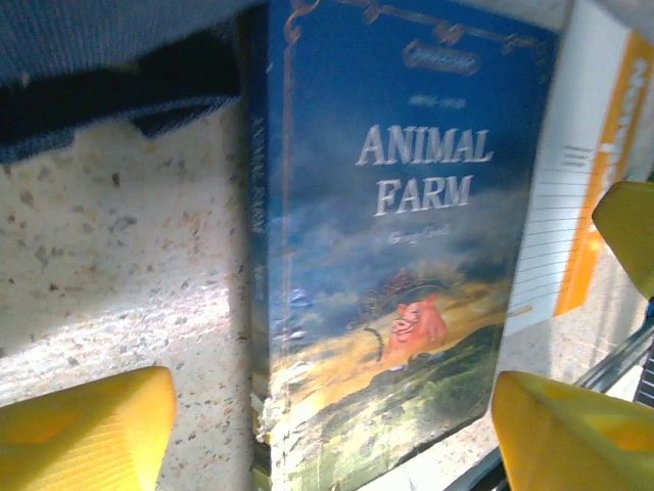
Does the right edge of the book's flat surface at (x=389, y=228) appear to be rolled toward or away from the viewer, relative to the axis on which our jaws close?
Away.
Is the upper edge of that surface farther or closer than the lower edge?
Closer.
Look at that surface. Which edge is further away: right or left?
The right edge.
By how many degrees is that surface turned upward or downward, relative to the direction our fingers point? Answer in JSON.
{"direction": "up", "degrees": 7}
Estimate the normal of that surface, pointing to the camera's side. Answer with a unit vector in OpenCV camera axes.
x=0.56, y=0.28, z=-0.78
